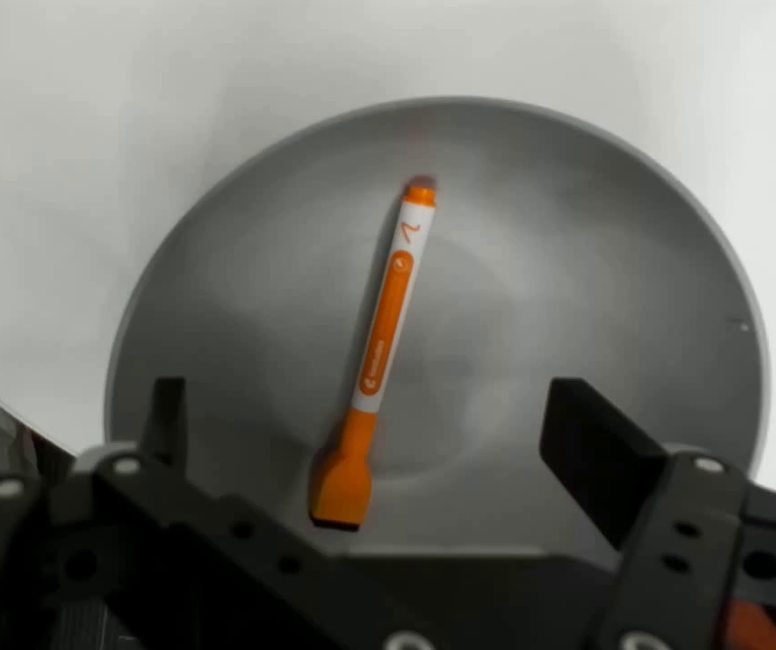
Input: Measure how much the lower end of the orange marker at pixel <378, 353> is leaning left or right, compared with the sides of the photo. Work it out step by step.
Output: Ends: lower <331, 529>; upper <427, 177>
Result: 15 deg left.
